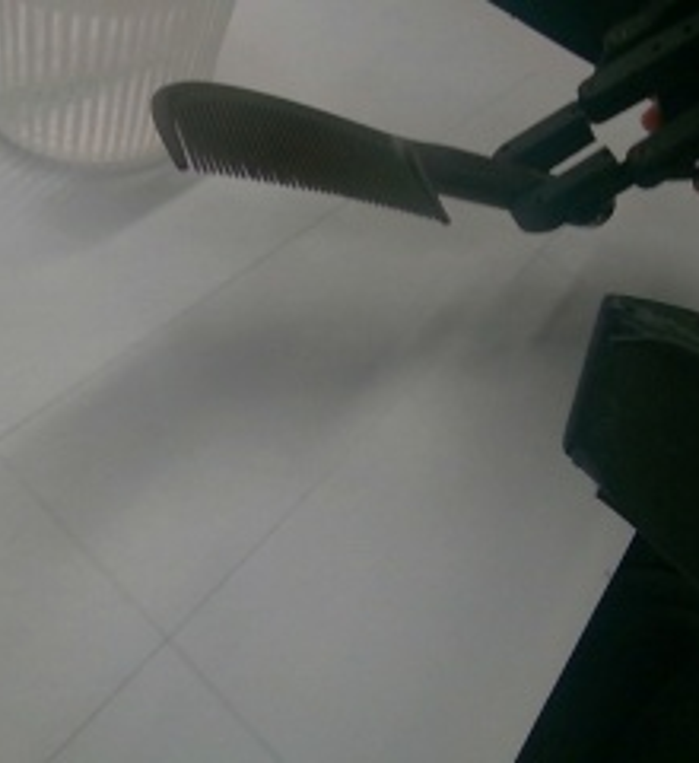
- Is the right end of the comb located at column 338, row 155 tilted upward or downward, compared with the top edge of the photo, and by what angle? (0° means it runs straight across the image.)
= 12 deg downward
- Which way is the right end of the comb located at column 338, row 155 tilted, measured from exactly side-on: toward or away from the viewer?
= Away from the viewer
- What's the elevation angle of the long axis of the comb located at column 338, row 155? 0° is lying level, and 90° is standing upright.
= 10 deg
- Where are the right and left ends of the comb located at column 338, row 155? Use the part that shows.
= column 541, row 198 and column 150, row 116
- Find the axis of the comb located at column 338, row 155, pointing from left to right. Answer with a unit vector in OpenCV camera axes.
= (0.78, 0.03, 0.63)
